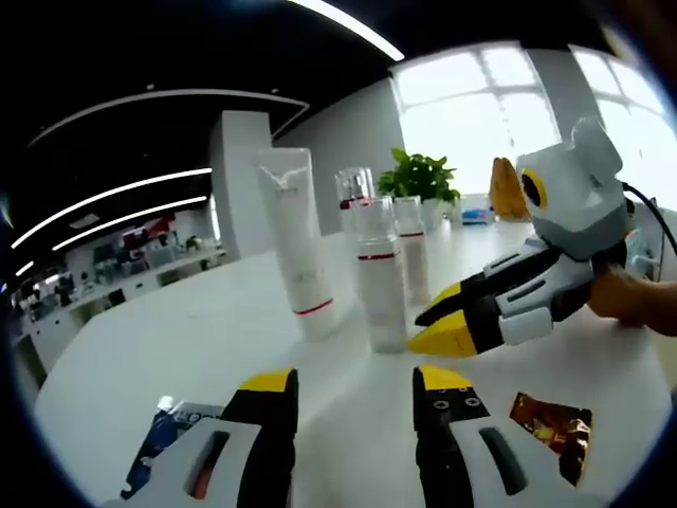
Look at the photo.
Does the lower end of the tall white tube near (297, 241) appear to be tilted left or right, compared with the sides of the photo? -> Right
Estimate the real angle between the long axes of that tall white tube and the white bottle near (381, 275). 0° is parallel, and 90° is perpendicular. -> 3°
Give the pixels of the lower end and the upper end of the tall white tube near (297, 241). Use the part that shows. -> (320, 337) and (280, 146)
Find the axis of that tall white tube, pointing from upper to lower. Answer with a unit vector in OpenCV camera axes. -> x=0.18, y=0.97, z=0.16
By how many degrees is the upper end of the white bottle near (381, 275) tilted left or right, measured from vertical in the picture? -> Left by 6°
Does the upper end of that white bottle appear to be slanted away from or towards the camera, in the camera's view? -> Towards the camera
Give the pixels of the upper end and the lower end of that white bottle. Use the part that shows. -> (371, 198) and (388, 353)
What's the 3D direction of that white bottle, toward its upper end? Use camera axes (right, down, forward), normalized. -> x=-0.15, y=-0.98, z=-0.13
